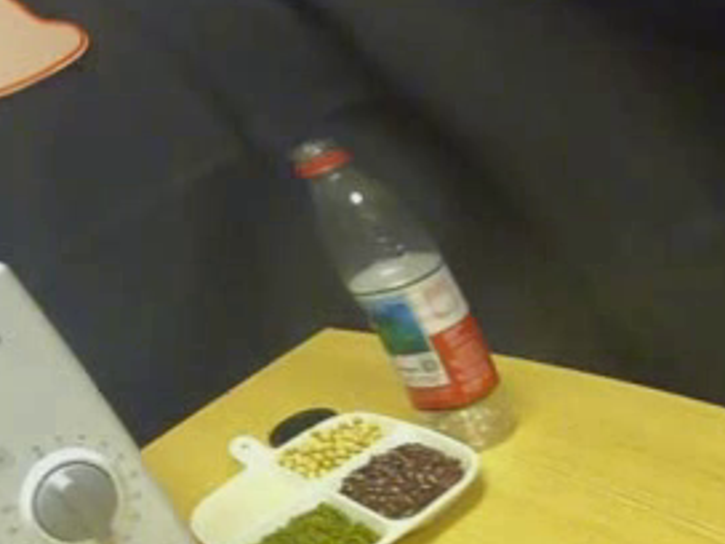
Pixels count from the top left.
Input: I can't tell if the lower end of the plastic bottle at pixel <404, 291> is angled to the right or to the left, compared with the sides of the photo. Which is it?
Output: right
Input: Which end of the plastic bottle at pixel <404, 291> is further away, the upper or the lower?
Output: lower
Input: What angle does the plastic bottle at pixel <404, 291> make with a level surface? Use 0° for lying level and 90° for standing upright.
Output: 77 degrees
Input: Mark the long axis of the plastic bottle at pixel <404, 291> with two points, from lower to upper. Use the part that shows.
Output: <482, 448> and <306, 142>
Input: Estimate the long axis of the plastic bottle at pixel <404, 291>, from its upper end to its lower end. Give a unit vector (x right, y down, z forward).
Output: x=0.43, y=0.90, z=0.12
